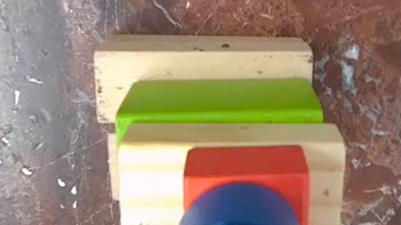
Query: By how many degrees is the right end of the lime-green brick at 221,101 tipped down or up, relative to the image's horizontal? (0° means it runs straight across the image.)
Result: 2 degrees up.
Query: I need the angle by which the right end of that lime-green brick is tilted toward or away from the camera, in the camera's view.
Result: 0 degrees.
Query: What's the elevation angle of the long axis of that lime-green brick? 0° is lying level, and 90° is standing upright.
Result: 2 degrees.
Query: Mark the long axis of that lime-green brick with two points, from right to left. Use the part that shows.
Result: 322,98 and 117,104
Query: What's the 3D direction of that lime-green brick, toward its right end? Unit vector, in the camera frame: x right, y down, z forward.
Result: (1.00, -0.02, -0.04)
